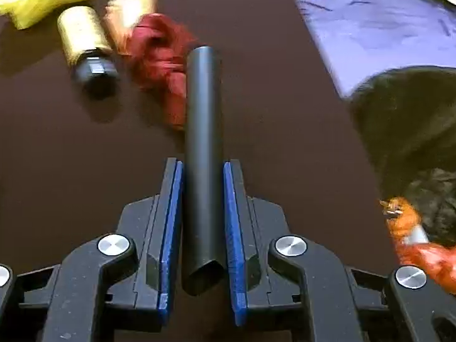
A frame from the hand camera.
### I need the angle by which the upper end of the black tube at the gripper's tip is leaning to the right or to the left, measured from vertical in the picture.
Left by 1 degree

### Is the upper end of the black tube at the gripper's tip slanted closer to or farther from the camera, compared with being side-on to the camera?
Farther

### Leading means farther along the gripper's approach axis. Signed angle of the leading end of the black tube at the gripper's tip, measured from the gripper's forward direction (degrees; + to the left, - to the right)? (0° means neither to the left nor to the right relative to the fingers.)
1

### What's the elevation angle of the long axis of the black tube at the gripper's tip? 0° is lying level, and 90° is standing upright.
2 degrees

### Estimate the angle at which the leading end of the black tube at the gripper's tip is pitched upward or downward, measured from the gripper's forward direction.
Up by 31 degrees

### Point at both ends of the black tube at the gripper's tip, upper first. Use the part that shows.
(201, 46) and (207, 295)

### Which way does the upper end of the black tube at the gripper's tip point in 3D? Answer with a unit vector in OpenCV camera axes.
(-0.05, -0.86, 0.51)

